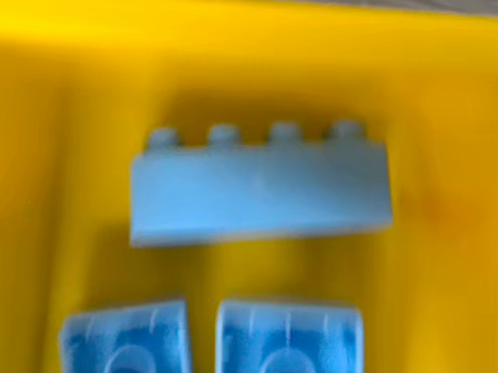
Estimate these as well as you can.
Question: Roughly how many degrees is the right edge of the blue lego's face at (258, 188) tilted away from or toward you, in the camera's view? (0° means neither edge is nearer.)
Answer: away by 2 degrees

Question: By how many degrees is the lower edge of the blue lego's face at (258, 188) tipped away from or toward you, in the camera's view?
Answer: toward by 2 degrees

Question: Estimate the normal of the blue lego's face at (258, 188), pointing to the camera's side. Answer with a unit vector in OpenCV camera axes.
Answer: x=0.03, y=-0.04, z=-1.00

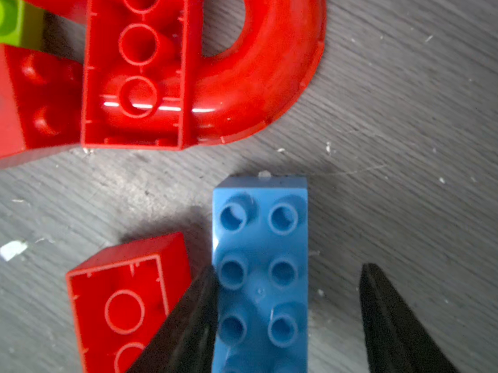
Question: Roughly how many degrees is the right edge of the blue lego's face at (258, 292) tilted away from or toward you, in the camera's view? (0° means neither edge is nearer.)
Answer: toward by 8 degrees

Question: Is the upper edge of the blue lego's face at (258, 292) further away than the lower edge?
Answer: no

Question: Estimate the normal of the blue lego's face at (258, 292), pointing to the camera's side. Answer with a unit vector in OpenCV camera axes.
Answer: x=-0.17, y=0.17, z=-0.97

